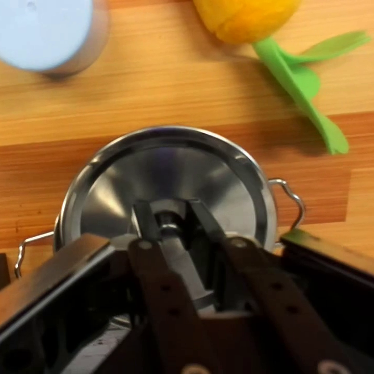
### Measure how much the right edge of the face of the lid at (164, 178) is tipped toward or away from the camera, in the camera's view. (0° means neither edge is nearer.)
7° away from the camera

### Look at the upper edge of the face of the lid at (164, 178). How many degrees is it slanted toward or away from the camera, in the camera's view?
13° toward the camera

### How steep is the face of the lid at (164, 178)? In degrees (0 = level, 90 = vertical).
4°

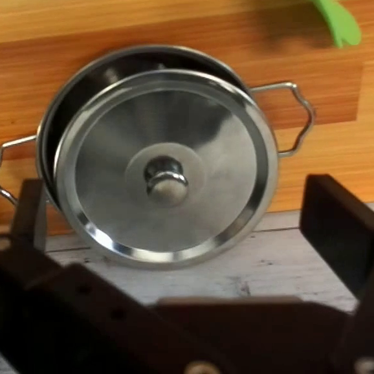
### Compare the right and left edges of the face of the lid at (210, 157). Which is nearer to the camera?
the left edge

